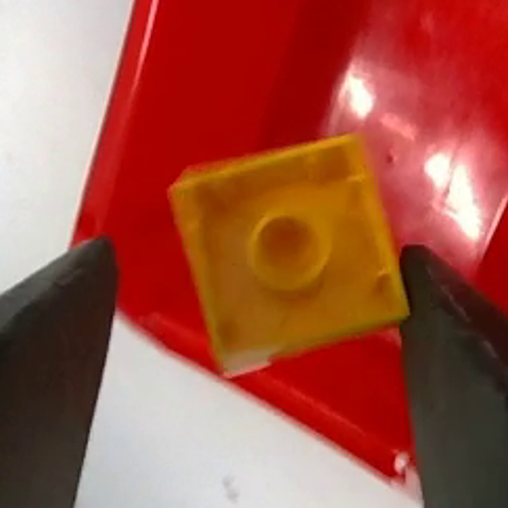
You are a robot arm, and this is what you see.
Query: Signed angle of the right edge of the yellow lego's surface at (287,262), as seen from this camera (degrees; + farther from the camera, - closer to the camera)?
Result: -5
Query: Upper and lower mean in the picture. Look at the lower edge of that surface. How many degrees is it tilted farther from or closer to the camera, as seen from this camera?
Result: Farther by 3°
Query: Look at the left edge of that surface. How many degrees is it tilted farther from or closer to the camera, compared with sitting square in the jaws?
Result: Farther by 5°
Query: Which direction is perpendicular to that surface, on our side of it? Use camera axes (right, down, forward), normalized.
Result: (-0.13, 0.04, -0.99)
